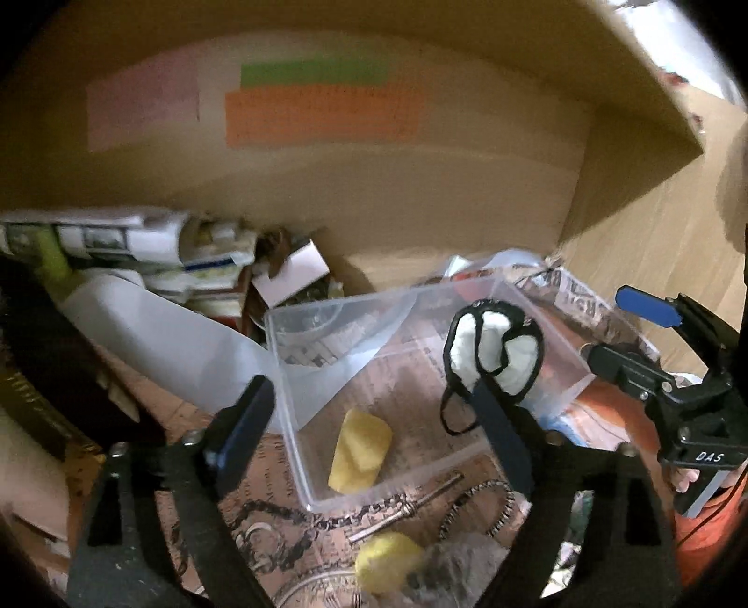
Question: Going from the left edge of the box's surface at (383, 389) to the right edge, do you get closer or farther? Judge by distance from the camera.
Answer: Farther.

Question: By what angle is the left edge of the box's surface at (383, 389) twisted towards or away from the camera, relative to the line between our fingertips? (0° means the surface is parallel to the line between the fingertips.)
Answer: 6 deg towards the camera.

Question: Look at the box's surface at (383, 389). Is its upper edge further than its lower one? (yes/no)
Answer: Yes.

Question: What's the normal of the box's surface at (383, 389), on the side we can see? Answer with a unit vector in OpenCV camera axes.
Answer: (0.11, -0.74, -0.66)

